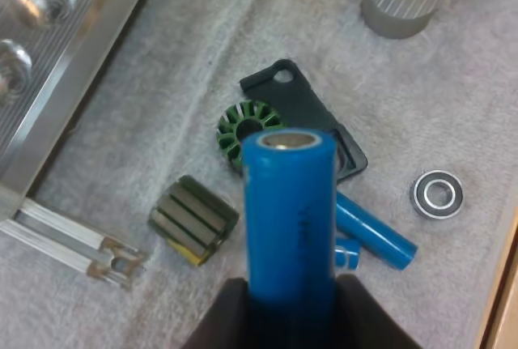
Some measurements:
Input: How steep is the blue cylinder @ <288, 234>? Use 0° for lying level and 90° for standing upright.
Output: 27°.
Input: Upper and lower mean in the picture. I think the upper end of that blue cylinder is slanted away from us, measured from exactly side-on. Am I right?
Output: No.
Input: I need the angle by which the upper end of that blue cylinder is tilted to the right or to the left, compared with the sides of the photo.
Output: 2° left.
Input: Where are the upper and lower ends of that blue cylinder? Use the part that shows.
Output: <284, 129> and <292, 348>
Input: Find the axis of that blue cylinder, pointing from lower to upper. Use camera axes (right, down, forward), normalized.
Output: [-0.05, -0.96, -0.28]
